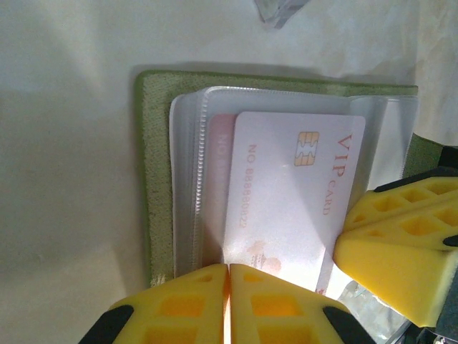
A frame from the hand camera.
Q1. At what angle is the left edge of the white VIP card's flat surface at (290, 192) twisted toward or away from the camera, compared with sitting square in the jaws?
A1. toward by 27°

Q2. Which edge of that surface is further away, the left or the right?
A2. right

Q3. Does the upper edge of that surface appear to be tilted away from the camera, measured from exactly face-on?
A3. no

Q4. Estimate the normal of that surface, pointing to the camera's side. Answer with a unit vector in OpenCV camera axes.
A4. (0.47, 0.29, -0.83)

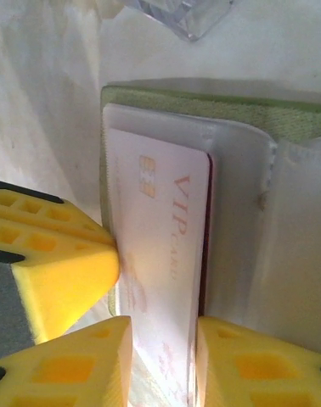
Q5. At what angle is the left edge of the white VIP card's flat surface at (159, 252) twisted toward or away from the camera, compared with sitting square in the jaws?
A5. away by 53°

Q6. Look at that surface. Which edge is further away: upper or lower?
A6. lower

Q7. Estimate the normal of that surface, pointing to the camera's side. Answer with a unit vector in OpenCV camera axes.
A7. (-0.80, 0.20, -0.56)

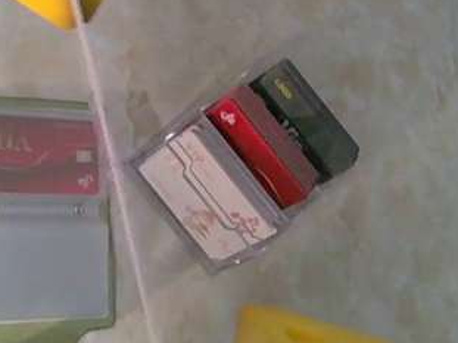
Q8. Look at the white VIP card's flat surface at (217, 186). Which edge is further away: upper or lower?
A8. lower

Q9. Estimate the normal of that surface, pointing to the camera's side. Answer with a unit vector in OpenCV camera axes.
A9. (-0.27, 0.44, -0.86)

